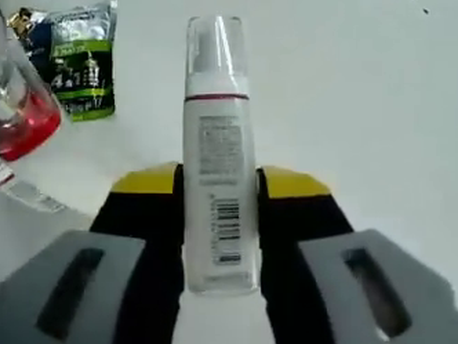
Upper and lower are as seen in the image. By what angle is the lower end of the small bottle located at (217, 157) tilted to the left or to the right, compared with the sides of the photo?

Right by 1°.

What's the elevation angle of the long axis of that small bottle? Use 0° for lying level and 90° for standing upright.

15°.

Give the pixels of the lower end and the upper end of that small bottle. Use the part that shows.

(220, 294) and (215, 17)

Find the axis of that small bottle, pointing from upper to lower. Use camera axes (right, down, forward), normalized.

(0.03, 1.00, -0.04)

